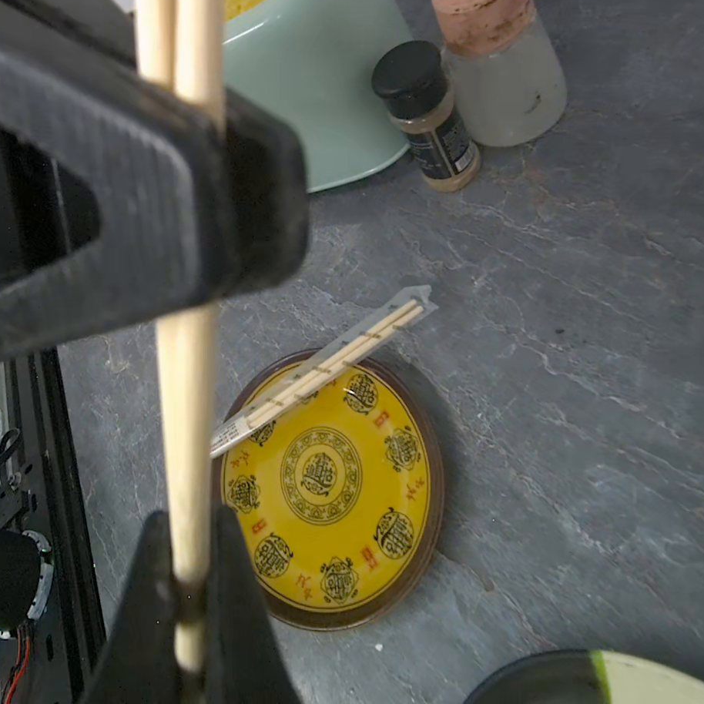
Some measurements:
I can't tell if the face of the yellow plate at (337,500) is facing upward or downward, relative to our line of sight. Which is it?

up

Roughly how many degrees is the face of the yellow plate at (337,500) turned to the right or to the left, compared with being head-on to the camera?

left by 24°

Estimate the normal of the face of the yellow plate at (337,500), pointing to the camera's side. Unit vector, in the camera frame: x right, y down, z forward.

(-0.38, -0.39, -0.84)

